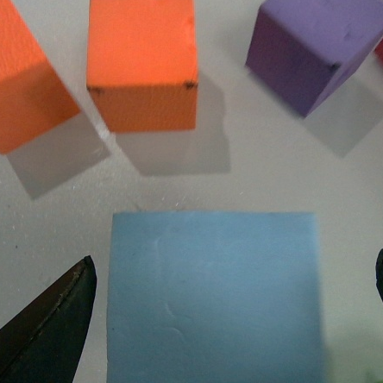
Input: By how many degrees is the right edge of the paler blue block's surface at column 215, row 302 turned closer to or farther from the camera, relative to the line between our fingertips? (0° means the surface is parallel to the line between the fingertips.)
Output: 0°
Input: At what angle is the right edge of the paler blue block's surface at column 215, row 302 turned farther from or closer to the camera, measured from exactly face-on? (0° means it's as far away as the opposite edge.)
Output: farther by 4°
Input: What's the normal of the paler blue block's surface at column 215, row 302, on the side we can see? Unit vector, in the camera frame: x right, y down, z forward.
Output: x=0.00, y=-0.26, z=-0.96
